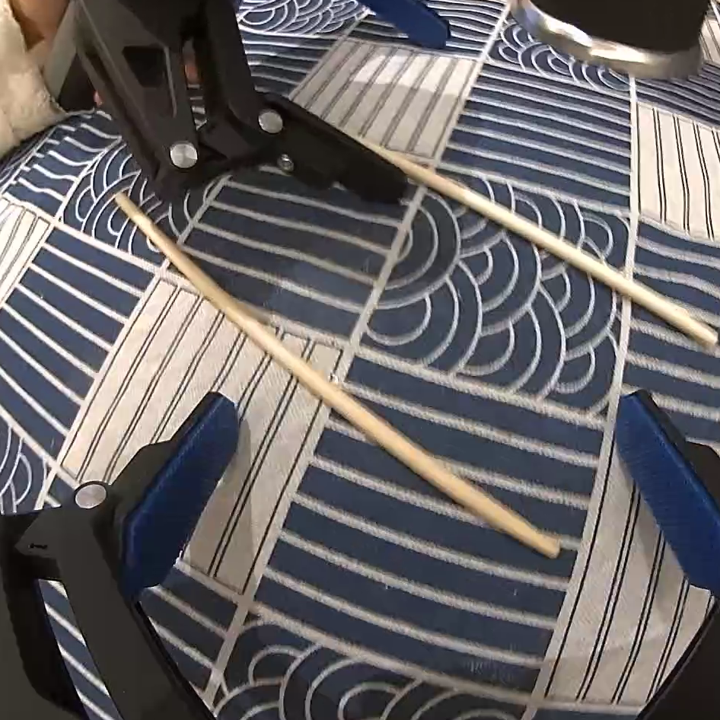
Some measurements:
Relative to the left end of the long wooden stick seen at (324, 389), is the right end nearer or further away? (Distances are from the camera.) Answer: nearer
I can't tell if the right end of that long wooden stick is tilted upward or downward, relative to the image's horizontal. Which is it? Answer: down
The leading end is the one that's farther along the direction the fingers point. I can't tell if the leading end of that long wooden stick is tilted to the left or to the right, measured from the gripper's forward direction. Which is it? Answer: left
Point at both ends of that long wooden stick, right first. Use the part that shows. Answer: (558, 552) and (115, 194)
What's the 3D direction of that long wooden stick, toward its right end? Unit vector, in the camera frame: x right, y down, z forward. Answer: (0.75, 0.56, -0.34)
